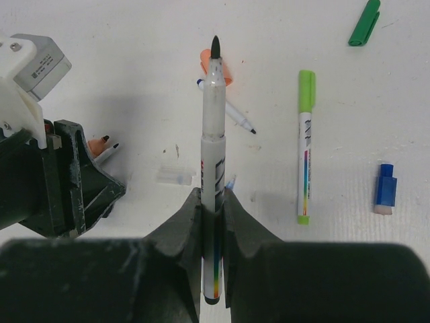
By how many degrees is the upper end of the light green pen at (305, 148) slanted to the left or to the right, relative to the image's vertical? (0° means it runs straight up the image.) 2° right.
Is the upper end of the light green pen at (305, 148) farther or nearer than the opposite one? Farther.
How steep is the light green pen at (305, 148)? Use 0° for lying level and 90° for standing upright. 0°.
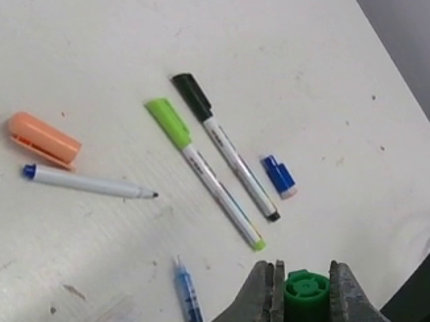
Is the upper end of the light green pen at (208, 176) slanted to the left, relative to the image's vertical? Yes.
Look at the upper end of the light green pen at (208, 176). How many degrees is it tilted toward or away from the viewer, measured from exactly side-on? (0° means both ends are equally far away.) 3° toward.
